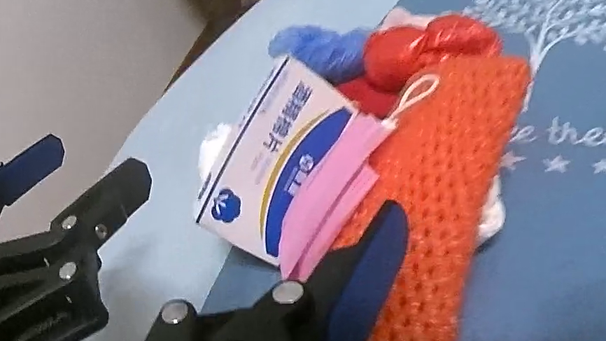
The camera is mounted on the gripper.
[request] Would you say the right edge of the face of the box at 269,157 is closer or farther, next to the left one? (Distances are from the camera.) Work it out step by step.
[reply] Normal (right, down, forward): (0.28, 0.17, -0.94)
Result: farther
